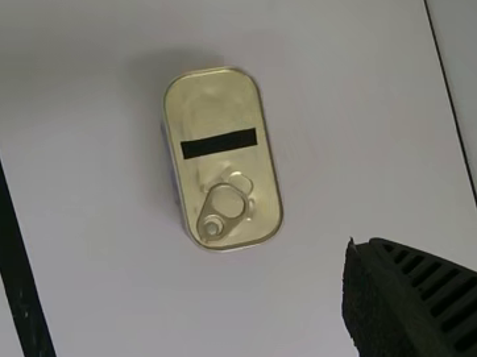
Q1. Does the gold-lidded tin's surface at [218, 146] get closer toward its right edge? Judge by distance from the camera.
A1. No.

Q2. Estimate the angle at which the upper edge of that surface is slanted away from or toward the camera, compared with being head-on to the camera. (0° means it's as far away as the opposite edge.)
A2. 8° away from the camera.

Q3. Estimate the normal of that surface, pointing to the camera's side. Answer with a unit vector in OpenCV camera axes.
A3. (0.20, -0.07, -0.98)

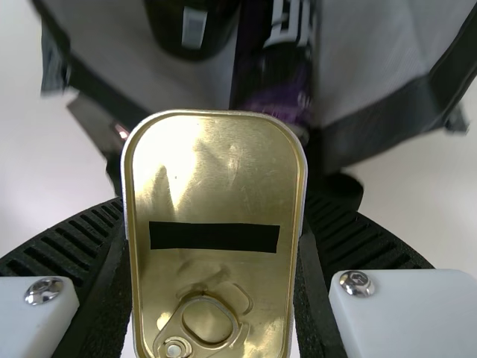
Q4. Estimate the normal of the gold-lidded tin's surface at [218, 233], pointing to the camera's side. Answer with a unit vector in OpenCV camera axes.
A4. (0.02, 0.14, -0.99)

